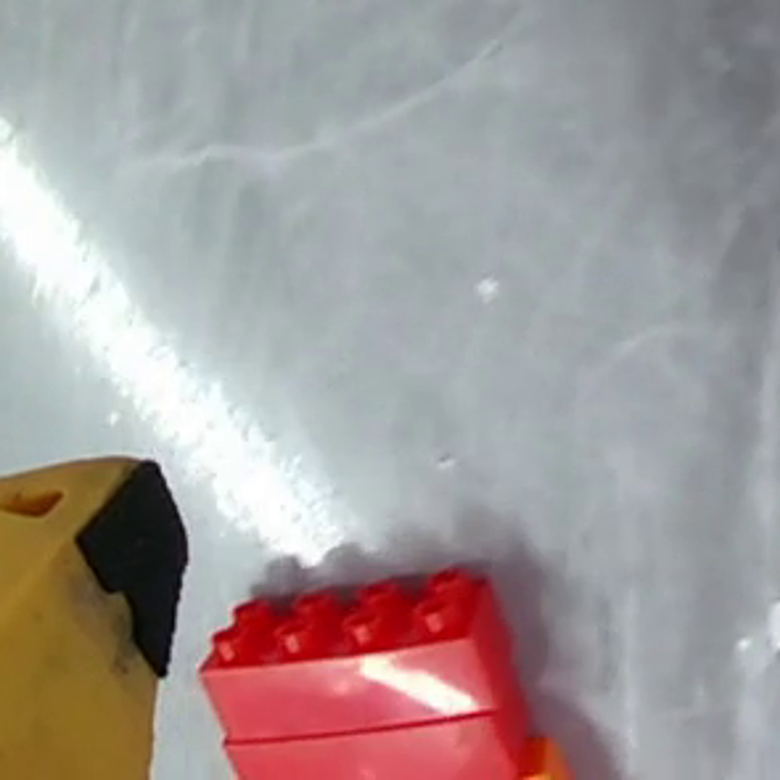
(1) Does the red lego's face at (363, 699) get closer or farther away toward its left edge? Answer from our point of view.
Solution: Farther away.
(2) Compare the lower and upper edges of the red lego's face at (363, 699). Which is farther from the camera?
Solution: Lower.
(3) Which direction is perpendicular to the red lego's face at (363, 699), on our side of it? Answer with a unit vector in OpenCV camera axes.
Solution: x=-0.18, y=0.22, z=-0.96
